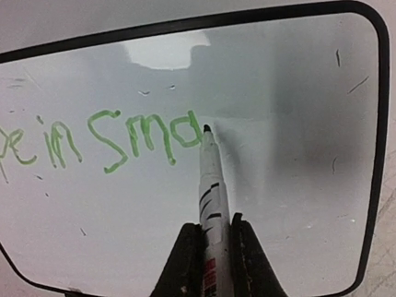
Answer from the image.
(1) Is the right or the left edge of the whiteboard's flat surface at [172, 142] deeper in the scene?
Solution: The left edge
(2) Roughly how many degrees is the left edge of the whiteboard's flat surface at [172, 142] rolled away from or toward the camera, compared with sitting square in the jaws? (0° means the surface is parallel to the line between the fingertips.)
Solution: Away from the camera by 5 deg
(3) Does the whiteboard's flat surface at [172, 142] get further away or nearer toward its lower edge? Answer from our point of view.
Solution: Further away
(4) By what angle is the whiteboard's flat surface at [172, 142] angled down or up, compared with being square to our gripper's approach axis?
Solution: Up by 10 deg
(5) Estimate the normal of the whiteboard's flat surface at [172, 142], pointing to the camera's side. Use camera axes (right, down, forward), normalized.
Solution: (-0.13, 0.48, -0.86)
